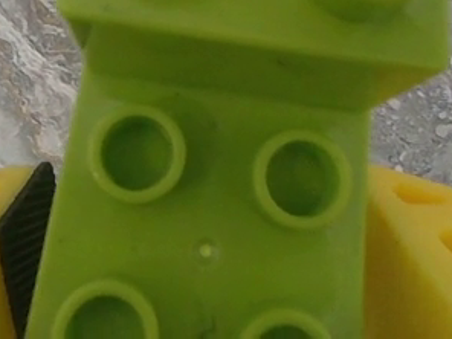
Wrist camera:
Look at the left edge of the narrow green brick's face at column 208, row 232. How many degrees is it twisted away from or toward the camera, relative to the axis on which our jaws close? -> 2° toward
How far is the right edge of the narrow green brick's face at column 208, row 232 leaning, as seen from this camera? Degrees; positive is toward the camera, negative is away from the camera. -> -3
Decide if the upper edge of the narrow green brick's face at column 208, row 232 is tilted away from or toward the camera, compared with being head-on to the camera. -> toward
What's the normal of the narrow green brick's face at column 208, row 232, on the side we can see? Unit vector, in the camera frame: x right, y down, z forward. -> [0.09, 0.08, -0.99]
